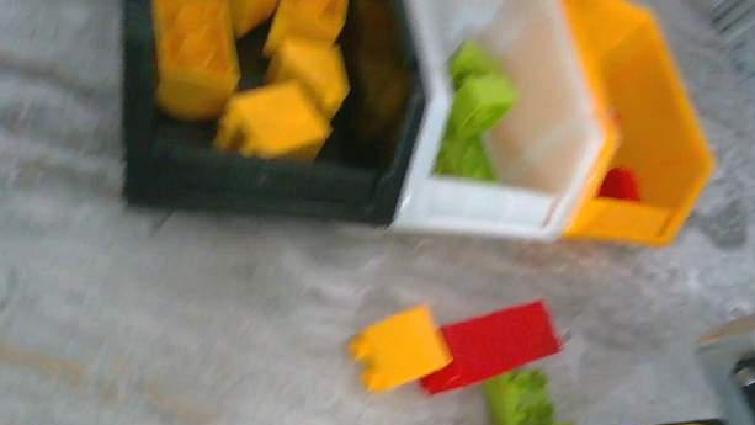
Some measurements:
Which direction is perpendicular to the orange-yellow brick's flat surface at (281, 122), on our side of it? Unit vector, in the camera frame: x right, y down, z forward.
[0.44, -0.43, -0.79]
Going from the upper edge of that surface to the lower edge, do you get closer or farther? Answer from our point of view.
closer
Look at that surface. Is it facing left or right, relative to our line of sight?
right
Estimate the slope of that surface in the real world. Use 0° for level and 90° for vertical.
1 degree
